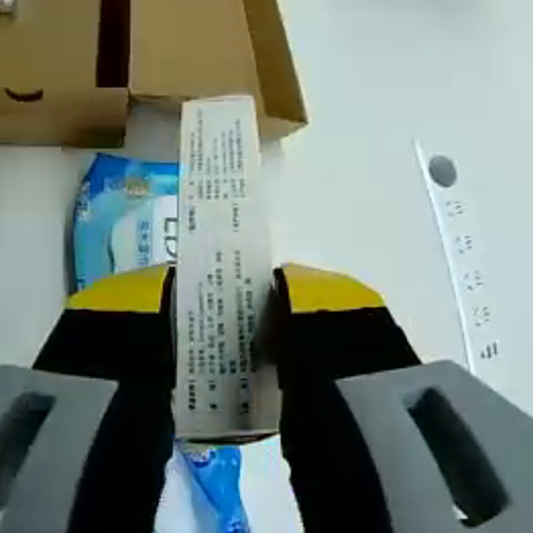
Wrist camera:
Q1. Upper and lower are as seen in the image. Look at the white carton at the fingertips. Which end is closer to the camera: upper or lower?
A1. Lower

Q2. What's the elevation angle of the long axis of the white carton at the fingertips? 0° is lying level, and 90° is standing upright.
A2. 11 deg

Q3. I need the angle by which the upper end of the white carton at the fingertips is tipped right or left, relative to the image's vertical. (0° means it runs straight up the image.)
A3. 0 deg

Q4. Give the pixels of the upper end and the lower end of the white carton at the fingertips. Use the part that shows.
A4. x=220, y=96 and x=222, y=442

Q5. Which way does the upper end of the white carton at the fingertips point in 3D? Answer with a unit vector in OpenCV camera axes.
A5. x=-0.06, y=-0.93, z=0.37

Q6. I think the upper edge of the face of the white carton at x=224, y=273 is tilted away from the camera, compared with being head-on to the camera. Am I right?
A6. Yes

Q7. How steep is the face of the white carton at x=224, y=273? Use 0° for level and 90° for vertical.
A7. 18 deg

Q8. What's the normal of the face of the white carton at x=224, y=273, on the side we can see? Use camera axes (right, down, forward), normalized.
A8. x=0.05, y=-0.37, z=-0.93

